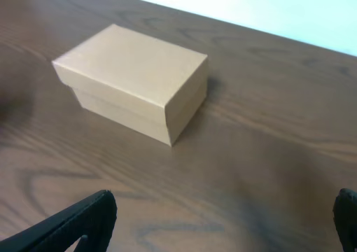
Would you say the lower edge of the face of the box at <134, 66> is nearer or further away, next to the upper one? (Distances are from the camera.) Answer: nearer
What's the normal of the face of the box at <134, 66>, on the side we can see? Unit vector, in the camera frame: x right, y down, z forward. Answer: x=-0.06, y=-0.62, z=-0.78
